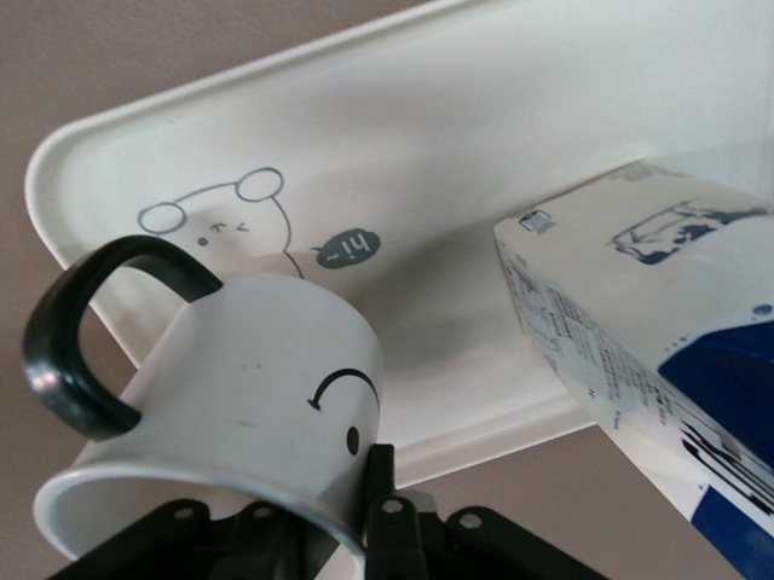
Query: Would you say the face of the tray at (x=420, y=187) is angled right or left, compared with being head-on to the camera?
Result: right
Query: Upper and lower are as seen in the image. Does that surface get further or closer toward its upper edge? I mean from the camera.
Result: closer
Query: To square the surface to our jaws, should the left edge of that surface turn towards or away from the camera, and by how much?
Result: turn it away from the camera by 8 deg
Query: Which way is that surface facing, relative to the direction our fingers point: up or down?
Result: down
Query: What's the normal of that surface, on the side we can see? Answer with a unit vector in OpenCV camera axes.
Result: (0.14, 0.45, -0.88)
